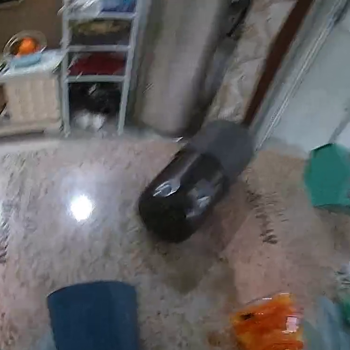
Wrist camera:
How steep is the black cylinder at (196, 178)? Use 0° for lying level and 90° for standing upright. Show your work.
Ends: upper (241, 124); lower (153, 233)
Axis, lower to upper (right, down, forward): x=0.50, y=-0.59, z=0.64
Up: x=0.21, y=-0.70, z=-0.68
Result: 5°.
